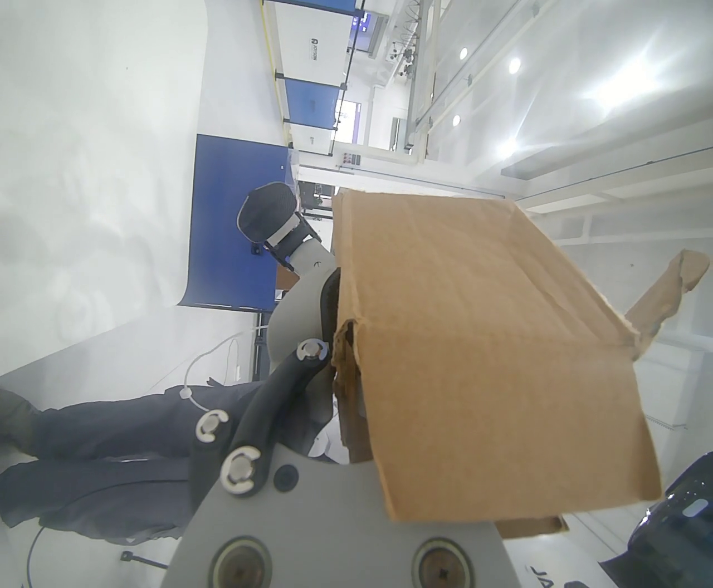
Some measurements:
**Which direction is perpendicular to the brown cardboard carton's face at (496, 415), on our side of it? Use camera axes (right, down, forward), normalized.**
(0.10, -0.41, -0.91)

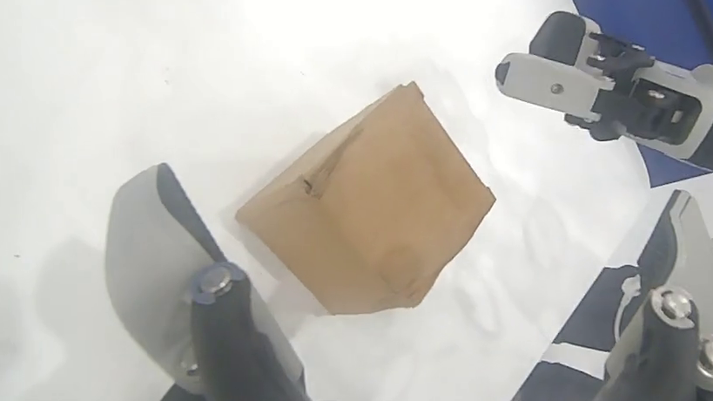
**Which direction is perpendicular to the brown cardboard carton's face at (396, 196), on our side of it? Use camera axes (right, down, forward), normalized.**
(0.49, -0.12, -0.86)

